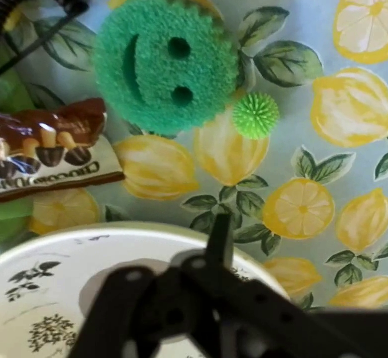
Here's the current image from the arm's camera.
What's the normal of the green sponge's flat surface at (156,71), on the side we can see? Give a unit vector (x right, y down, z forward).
[-0.10, 0.58, -0.81]

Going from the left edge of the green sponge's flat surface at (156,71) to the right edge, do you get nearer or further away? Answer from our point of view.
Nearer.

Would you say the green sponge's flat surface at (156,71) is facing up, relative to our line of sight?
No.

